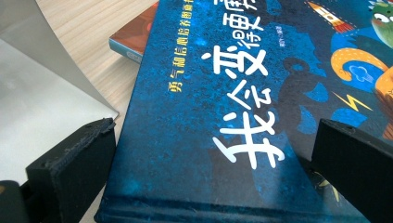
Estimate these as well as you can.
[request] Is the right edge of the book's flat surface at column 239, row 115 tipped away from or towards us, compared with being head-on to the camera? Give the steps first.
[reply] Normal (right, down, forward): x=0.10, y=-0.52, z=-0.85
Result: Away from us
